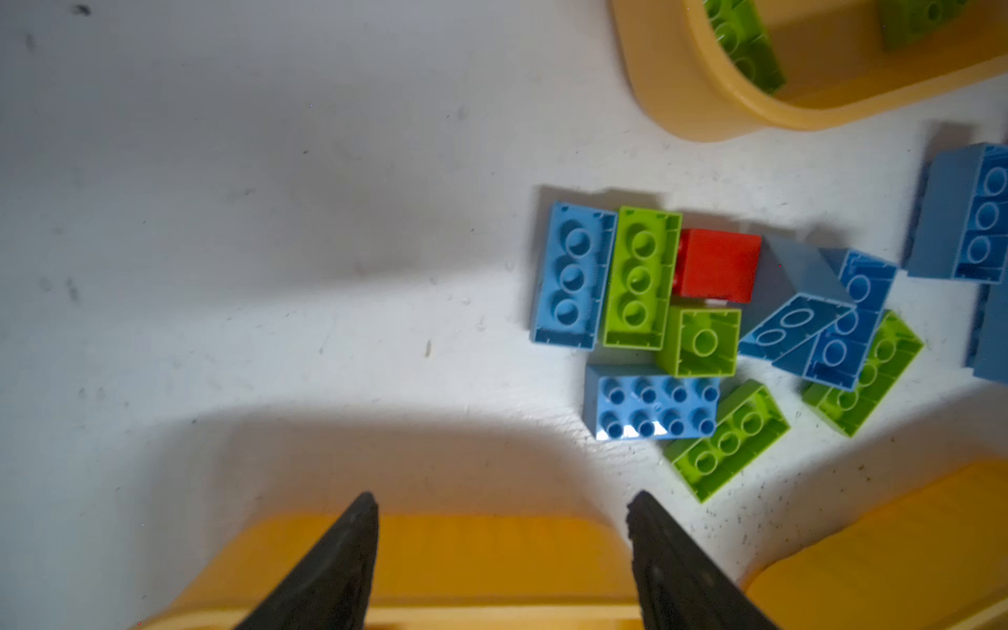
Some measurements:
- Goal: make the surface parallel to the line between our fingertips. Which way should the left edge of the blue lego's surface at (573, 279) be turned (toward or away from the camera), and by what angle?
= Turn it away from the camera by 5°
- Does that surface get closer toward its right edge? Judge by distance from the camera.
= No
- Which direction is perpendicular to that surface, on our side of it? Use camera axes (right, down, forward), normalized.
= x=0.10, y=0.19, z=-0.98
